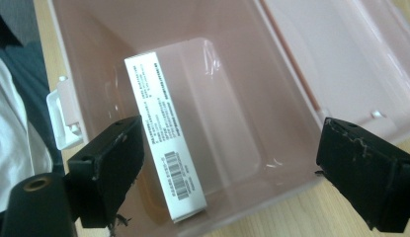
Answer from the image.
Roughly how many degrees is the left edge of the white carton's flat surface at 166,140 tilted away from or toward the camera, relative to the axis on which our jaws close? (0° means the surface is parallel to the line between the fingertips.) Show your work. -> Normal (right, down, forward): [0.07, -0.27, -0.96]
Line between the fingertips: [1.00, 0.01, -0.01]
Result: Toward by 5°.
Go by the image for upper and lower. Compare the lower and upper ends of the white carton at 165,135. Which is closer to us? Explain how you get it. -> Ends: lower 192,215; upper 138,55
Axis, upper to lower (right, down, forward): [0.35, 0.91, -0.23]
Result: Lower.
